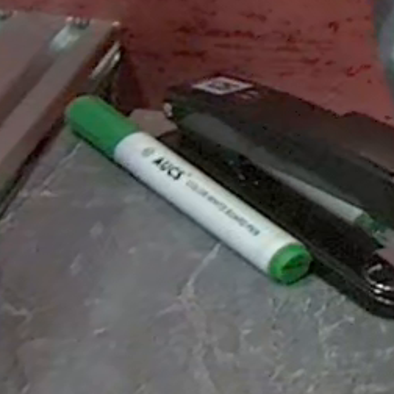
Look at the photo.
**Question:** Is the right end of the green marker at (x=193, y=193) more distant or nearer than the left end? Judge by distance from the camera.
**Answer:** Nearer

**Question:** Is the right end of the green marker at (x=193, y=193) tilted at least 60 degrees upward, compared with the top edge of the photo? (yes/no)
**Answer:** No

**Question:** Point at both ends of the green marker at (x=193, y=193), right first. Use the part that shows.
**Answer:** (x=305, y=274) and (x=70, y=104)

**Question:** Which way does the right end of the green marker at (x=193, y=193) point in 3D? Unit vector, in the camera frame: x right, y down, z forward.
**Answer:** x=0.55, y=0.48, z=-0.68

